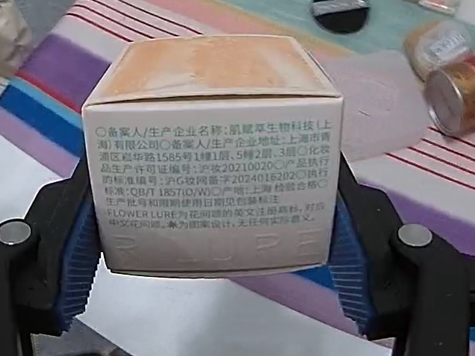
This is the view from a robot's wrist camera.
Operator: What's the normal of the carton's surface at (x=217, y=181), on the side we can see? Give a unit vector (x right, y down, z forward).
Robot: (0.06, 0.44, -0.90)
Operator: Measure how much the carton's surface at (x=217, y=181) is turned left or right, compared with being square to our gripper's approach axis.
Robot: 0°
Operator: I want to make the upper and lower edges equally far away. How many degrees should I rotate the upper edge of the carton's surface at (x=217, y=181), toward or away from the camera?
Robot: turn it away from the camera by 27°
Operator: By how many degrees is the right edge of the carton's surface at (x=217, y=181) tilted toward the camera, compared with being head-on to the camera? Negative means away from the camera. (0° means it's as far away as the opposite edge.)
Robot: -1
